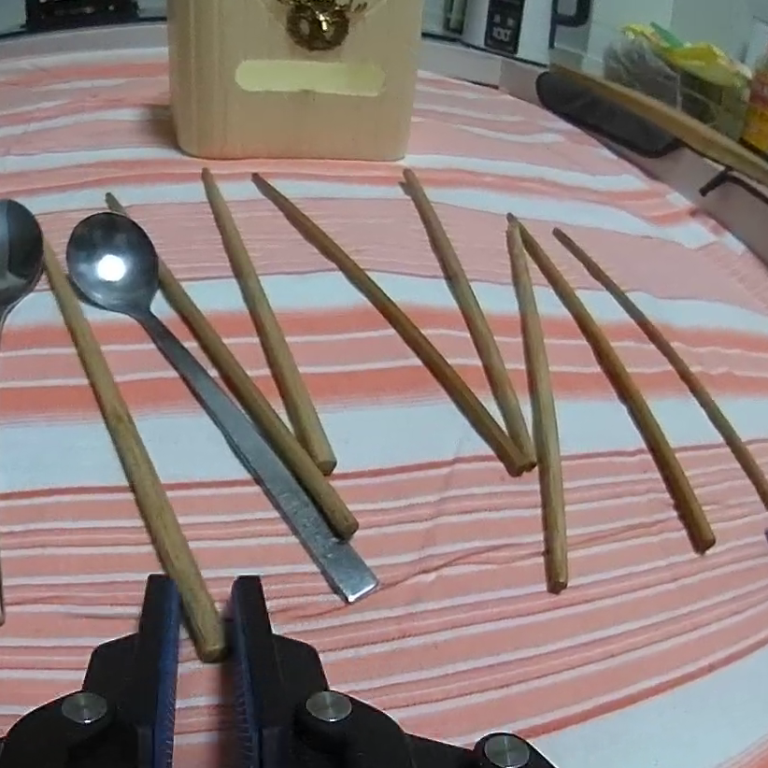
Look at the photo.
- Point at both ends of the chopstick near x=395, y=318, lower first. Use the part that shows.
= x=523, y=474 and x=253, y=174
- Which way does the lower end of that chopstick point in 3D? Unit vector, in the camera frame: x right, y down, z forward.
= [0.47, 0.63, -0.62]
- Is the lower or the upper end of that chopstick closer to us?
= lower
